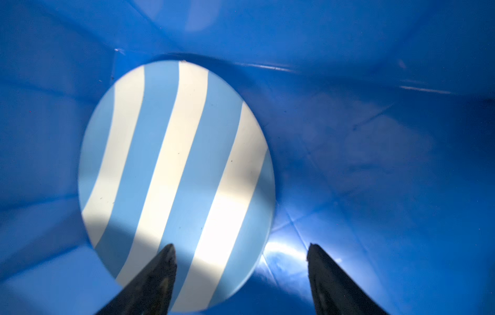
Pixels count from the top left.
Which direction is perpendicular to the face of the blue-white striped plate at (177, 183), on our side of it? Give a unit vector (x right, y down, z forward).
[-0.26, 0.04, -0.97]
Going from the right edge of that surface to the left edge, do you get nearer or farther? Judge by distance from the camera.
farther
